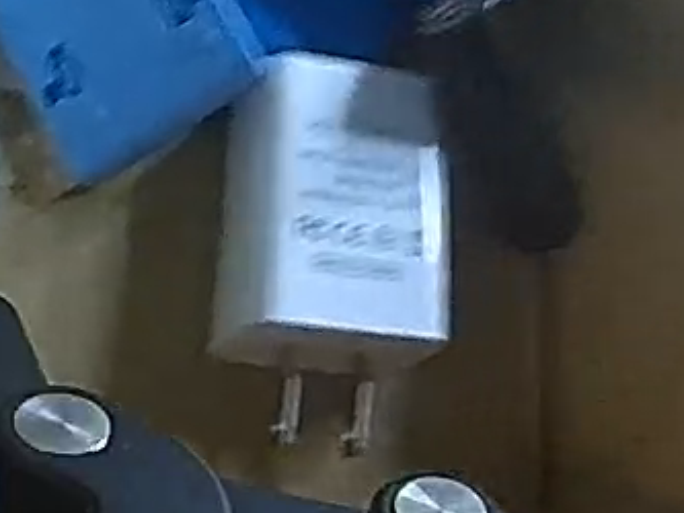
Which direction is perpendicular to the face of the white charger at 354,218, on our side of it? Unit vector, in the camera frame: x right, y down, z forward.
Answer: x=0.39, y=-0.32, z=-0.86
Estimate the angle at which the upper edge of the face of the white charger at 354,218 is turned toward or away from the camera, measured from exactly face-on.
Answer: 22 degrees away from the camera
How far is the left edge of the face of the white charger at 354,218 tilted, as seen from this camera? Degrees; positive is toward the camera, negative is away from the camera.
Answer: 25
